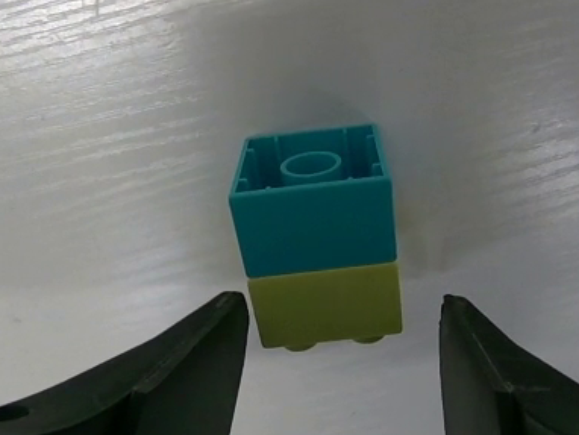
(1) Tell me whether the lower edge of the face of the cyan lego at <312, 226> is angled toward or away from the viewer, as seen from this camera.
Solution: Away
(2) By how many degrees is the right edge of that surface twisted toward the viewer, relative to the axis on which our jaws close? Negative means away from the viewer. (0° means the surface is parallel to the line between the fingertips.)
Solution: -3
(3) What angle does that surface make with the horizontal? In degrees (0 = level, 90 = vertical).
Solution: 3°
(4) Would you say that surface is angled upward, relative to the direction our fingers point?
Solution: Yes
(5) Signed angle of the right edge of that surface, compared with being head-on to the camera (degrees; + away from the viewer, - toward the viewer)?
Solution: -2
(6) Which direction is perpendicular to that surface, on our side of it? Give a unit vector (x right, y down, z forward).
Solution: x=-0.06, y=0.42, z=-0.91
